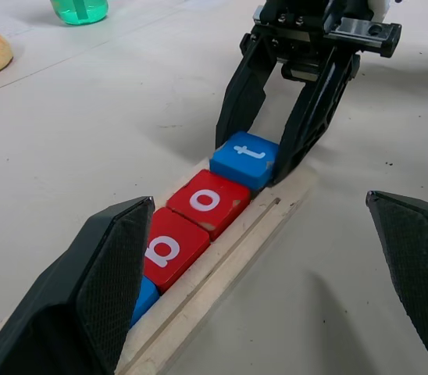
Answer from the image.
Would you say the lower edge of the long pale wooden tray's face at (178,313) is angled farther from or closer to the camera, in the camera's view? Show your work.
Normal (right, down, forward): x=-0.03, y=-0.70, z=-0.71
Result: Closer

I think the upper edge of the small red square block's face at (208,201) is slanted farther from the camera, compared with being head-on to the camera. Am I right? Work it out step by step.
Normal (right, down, forward): x=-0.05, y=-0.70, z=-0.72
Result: Yes

